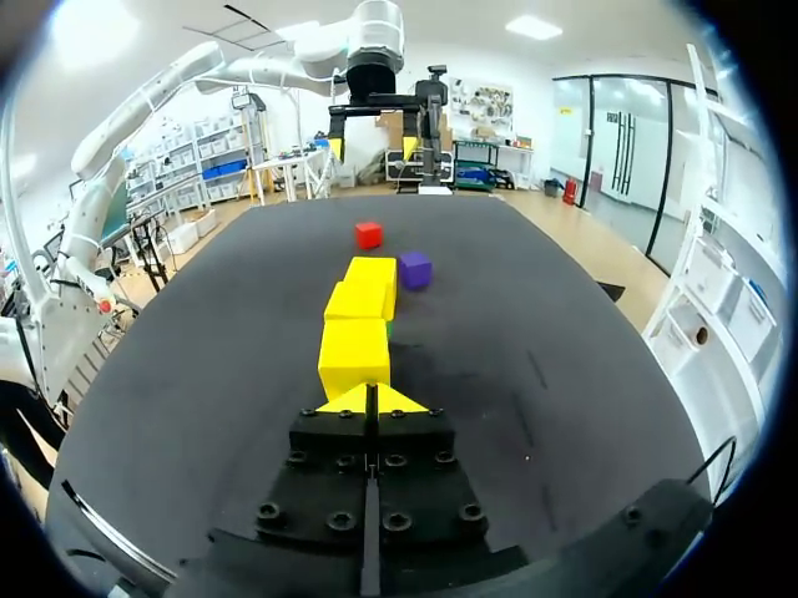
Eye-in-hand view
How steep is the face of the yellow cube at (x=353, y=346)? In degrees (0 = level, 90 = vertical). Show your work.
Normal (right, down, forward): x=-0.04, y=-0.79, z=-0.62
Up: x=0.01, y=-0.79, z=-0.61
Result: 3 degrees.

